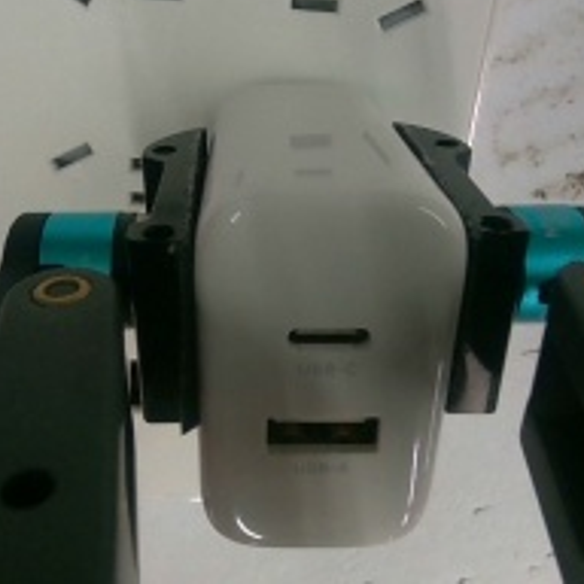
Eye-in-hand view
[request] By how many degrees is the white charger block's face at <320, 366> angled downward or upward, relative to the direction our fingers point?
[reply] Down by 2 deg.
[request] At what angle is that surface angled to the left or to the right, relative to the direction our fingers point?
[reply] Left by 1 deg.
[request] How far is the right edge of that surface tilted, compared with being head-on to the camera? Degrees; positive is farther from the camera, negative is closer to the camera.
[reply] 6
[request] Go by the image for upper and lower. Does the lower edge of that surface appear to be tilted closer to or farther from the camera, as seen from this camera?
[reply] Farther.
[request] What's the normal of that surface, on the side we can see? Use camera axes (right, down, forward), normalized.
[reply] [0.05, 0.44, -0.90]
